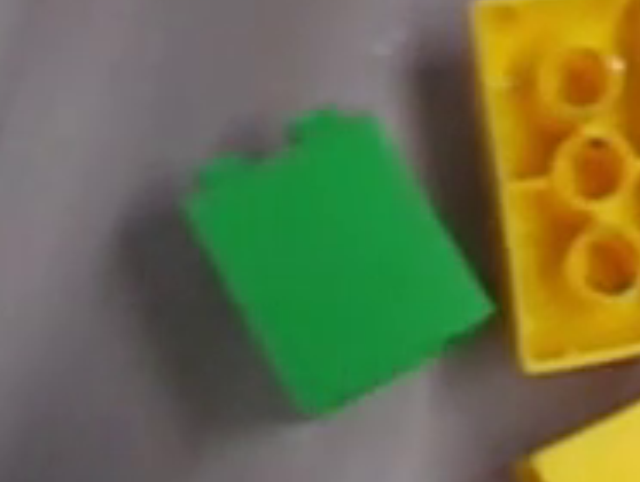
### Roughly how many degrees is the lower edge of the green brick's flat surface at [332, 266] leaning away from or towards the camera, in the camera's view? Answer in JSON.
{"direction": "towards", "degrees": 8}

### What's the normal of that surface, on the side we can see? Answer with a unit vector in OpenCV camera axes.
x=-0.05, y=-0.15, z=-0.99

